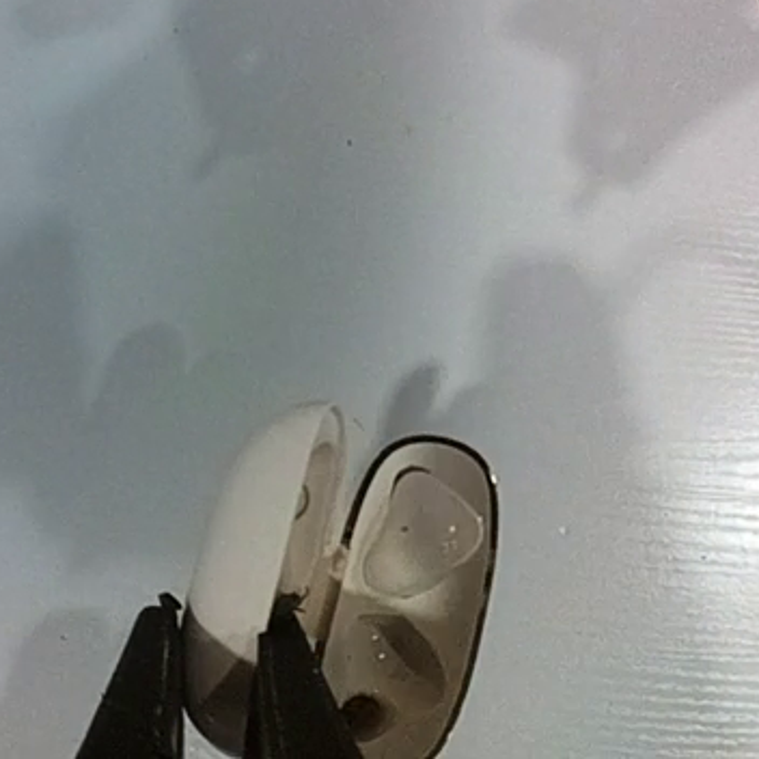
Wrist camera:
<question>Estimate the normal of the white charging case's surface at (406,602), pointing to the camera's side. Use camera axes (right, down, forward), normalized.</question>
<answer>[0.20, -0.18, -0.96]</answer>
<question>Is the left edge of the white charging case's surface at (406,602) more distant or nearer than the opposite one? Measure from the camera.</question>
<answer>nearer</answer>
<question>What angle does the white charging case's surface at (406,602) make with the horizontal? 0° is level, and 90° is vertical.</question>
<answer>17°</answer>
